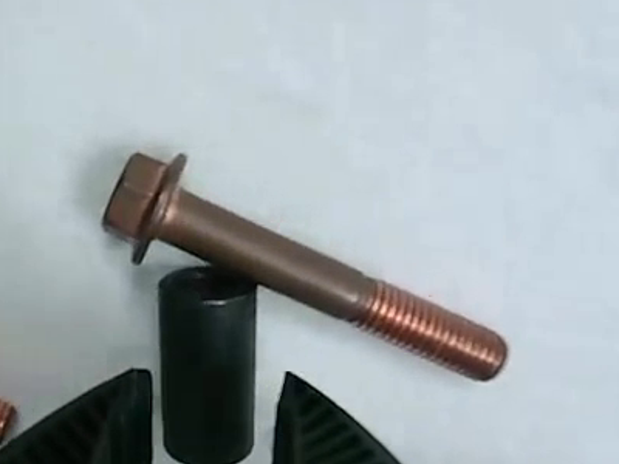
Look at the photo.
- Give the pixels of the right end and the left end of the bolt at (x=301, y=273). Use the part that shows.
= (x=505, y=363) and (x=113, y=190)
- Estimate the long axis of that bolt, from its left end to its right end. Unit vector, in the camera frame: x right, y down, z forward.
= [0.88, 0.41, 0.23]
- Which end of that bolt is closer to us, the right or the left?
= Left.
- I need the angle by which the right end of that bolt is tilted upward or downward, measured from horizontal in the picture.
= Down by 24 deg.
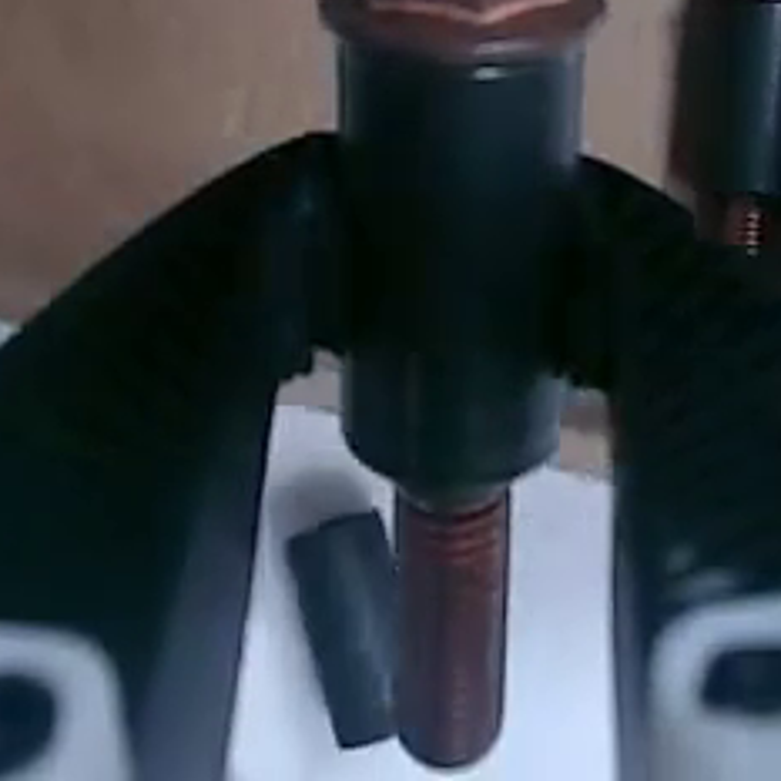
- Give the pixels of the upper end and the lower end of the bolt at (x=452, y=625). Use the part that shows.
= (x=453, y=490) and (x=451, y=769)
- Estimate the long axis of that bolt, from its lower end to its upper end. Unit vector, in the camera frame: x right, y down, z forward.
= [-0.02, -0.82, -0.57]
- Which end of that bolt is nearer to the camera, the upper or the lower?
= Upper.
